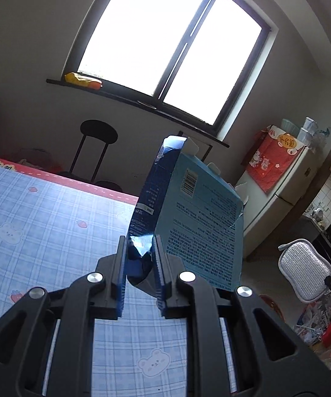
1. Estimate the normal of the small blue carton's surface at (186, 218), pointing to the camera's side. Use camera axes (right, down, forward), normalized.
[0.52, -0.41, -0.75]
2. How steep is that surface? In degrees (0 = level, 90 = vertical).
25°
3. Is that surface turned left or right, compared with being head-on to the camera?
right
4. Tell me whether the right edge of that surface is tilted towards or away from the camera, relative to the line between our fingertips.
away from the camera
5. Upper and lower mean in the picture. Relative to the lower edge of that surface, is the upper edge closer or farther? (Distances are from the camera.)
farther
